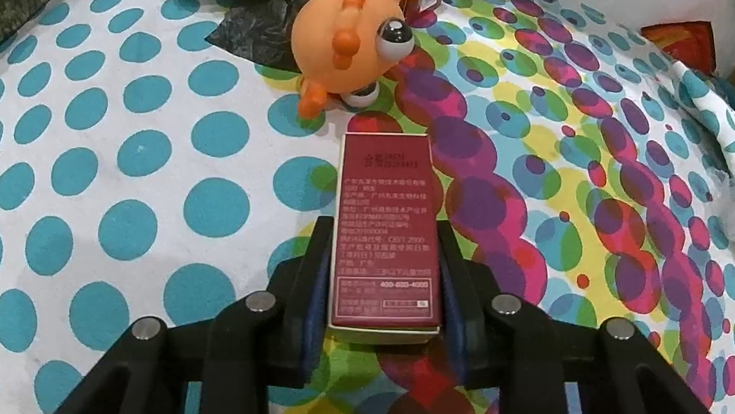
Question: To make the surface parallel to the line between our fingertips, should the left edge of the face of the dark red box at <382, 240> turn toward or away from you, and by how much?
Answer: 0°

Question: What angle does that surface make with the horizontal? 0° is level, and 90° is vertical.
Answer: 10°

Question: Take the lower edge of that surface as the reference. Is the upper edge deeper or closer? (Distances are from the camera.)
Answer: Deeper

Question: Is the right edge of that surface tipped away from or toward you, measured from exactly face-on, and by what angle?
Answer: 0°

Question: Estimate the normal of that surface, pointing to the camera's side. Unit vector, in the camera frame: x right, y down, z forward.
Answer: [-0.03, -0.47, -0.88]

